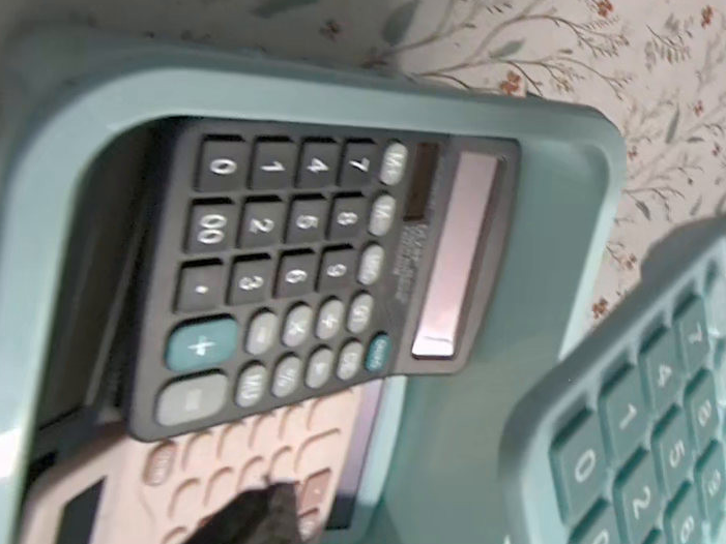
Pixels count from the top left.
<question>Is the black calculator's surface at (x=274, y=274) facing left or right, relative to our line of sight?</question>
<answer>Right</answer>
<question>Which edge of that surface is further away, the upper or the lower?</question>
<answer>Lower</answer>
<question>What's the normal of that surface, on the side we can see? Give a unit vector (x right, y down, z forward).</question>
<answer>x=0.51, y=0.45, z=-0.73</answer>
